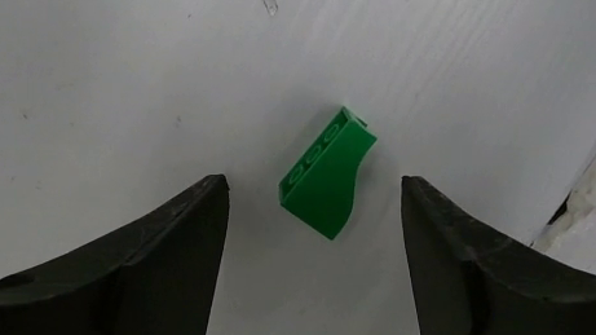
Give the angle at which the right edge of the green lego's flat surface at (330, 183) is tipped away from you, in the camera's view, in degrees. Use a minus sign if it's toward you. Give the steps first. Normal (right, down, forward): (0.05, 0.32, -0.95)
Result: 7
